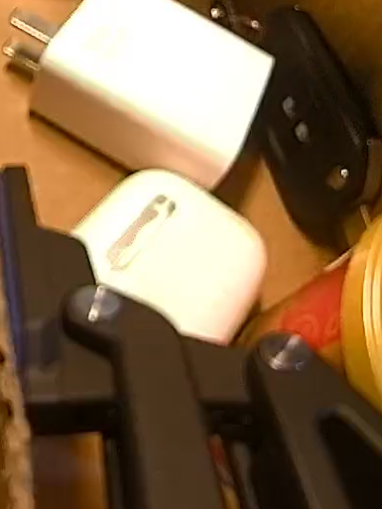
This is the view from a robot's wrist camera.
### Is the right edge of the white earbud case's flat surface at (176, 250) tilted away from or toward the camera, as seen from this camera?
away from the camera

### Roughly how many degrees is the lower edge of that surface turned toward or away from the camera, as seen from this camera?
toward the camera by 29 deg

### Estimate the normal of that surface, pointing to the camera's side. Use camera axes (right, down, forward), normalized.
[0.37, -0.45, -0.81]

